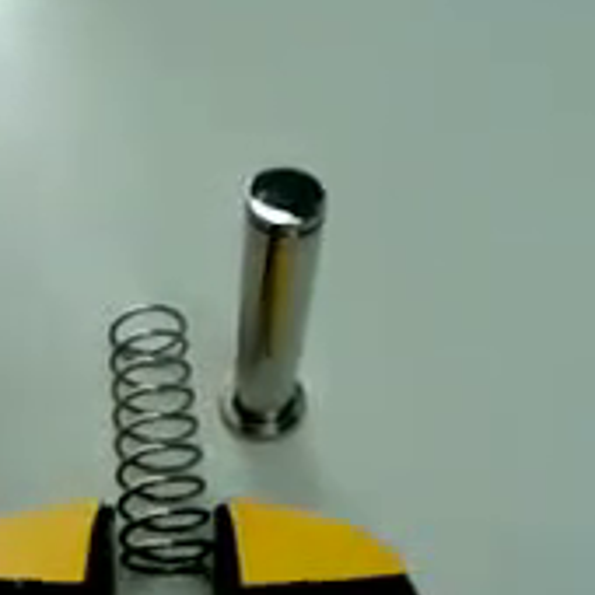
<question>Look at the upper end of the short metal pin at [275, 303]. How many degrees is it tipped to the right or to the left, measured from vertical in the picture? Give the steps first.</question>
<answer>Ends: upper [286, 168]; lower [261, 437]
Result: to the right by 5°</answer>
